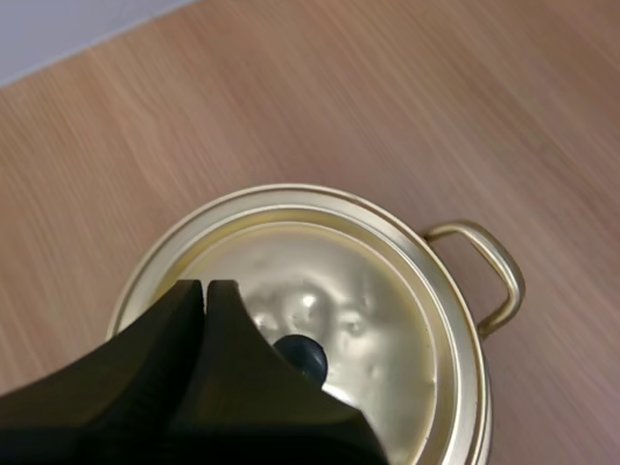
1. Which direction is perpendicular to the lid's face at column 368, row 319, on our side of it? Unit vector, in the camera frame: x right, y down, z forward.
[0.07, -0.28, -0.96]
